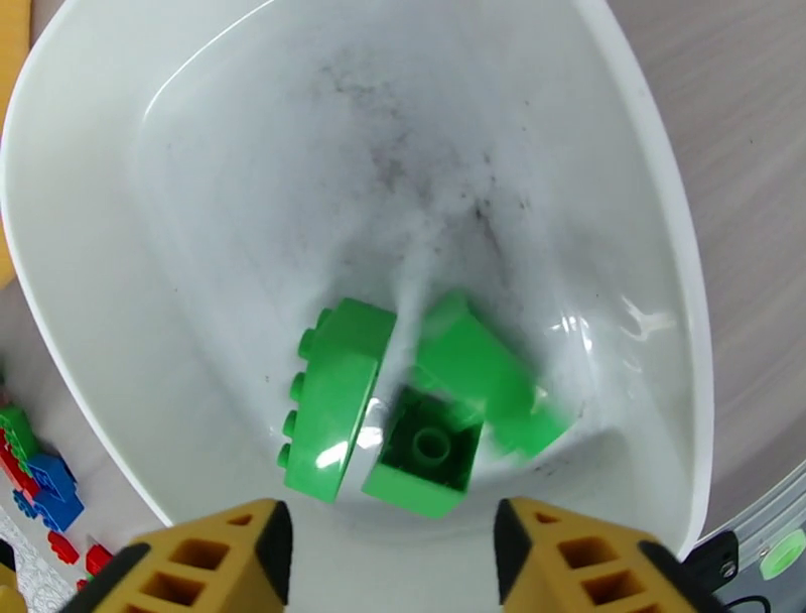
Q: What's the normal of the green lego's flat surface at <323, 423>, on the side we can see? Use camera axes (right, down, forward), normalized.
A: [-0.17, 0.30, -0.94]
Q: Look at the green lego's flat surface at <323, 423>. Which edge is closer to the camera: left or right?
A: right
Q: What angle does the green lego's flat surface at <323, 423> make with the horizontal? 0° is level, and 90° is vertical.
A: 3 deg
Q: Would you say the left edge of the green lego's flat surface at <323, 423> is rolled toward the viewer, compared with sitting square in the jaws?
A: no
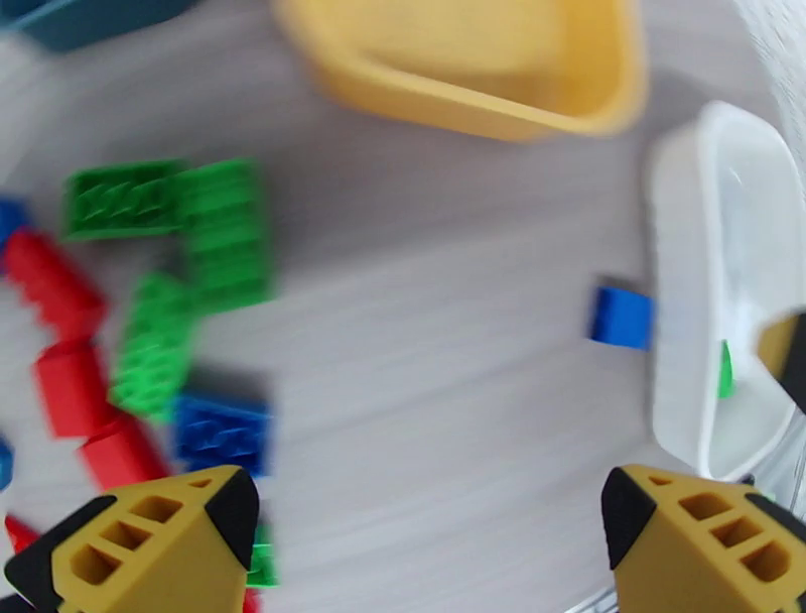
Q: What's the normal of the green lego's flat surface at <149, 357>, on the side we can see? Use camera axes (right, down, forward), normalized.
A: [0.38, 0.08, -0.92]
